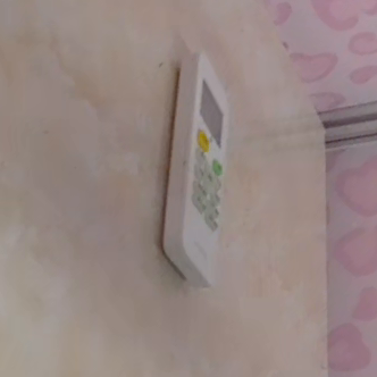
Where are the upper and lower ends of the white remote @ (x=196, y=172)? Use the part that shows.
(x=205, y=54) and (x=188, y=284)
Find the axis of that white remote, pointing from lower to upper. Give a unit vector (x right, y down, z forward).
x=0.07, y=-0.87, z=0.48
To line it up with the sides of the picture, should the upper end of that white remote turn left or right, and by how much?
turn it 4° left
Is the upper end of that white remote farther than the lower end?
yes
